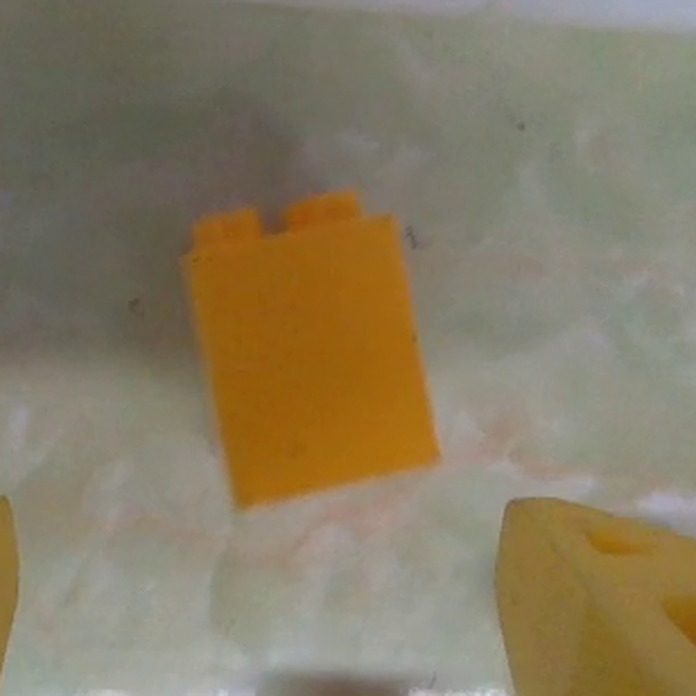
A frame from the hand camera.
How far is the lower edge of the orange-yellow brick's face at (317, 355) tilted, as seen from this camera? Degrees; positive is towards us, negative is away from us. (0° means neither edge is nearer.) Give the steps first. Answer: Normal (right, down, forward): [0.22, 0.10, -0.97]
Result: -6
